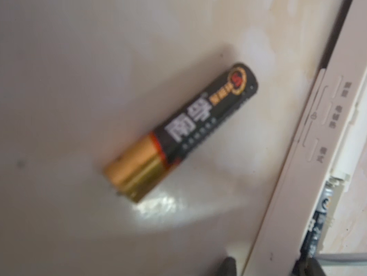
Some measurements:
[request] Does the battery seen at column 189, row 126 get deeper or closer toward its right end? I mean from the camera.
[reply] Deeper.
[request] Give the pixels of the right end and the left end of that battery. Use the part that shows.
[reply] column 250, row 70 and column 118, row 191
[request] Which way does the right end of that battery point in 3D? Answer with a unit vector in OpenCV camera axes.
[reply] (0.73, -0.67, 0.17)
